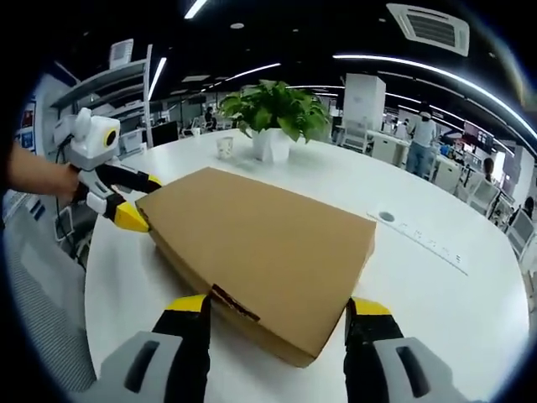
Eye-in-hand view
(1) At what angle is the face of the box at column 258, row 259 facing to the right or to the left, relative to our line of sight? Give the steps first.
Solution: Normal (right, down, forward): x=-0.03, y=-0.86, z=-0.51
Result: Left by 5 degrees
